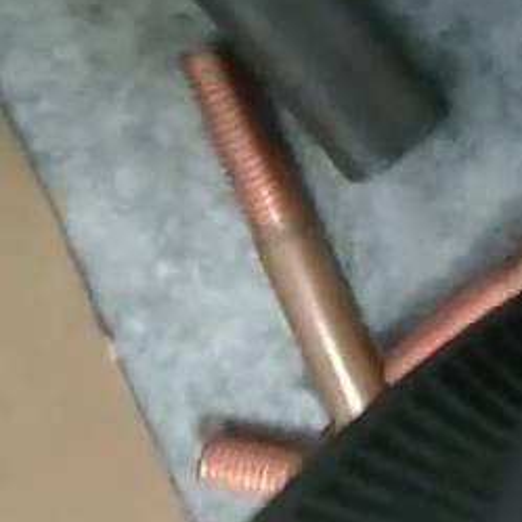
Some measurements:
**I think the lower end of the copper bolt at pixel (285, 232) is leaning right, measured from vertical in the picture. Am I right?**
Yep

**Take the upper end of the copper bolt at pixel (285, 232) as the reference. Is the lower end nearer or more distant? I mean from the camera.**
More distant

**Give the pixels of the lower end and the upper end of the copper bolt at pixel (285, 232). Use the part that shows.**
(364, 412) and (204, 48)

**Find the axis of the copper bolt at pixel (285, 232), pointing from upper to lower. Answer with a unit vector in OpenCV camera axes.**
x=0.39, y=0.88, z=0.27

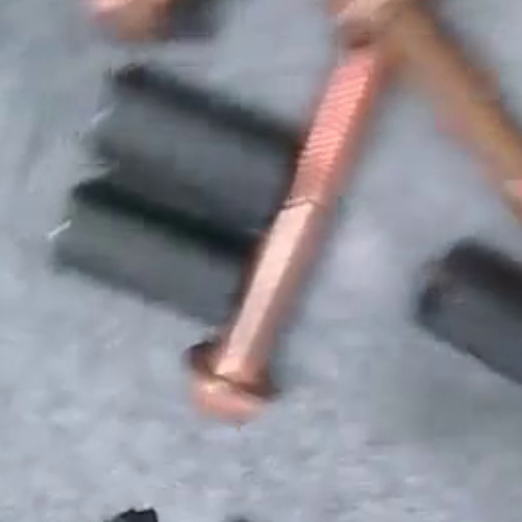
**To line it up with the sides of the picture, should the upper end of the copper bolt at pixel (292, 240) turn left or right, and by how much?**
Turn it 23 degrees left

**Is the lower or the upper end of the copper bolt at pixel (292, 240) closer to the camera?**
Upper

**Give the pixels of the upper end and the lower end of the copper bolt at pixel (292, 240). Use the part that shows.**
(372, 47) and (218, 417)

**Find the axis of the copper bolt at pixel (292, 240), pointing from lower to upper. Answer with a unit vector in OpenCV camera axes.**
x=0.37, y=-0.90, z=-0.21

